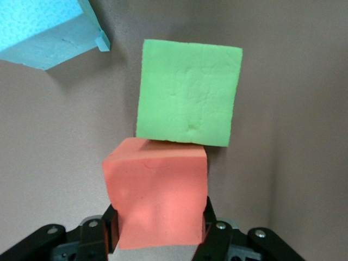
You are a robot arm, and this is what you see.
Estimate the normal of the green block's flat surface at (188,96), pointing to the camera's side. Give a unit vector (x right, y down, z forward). [-0.02, 0.15, -0.99]
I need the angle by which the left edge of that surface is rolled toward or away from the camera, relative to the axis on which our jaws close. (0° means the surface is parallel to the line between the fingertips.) Away by 1°.
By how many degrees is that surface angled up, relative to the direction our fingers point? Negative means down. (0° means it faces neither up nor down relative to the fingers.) -4
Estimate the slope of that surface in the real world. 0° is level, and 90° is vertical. 5°.
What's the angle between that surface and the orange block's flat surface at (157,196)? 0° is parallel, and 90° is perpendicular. 3°.
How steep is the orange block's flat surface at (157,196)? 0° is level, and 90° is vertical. 4°.
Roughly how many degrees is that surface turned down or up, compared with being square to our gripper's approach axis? Down by 6°.
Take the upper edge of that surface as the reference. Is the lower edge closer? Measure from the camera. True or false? False.
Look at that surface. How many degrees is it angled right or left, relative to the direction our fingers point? Right by 1°.
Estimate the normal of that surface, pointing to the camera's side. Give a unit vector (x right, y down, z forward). [0.01, 0.19, -0.98]
